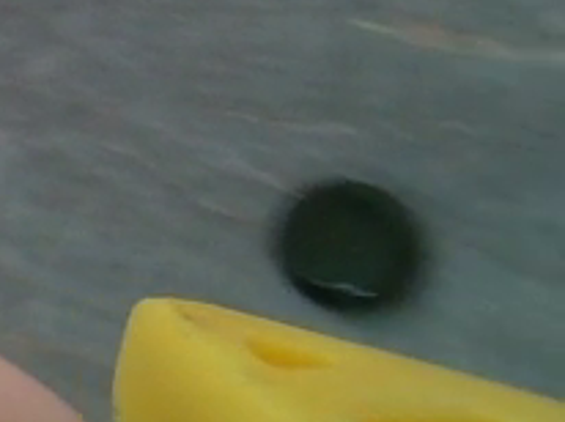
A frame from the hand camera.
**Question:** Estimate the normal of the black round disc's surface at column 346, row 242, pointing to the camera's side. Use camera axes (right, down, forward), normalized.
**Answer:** (-0.26, -0.42, -0.87)

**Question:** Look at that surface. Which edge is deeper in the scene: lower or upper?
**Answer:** The upper edge

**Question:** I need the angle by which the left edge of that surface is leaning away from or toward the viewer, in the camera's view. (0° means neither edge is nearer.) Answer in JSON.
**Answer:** {"direction": "away", "degrees": 14}

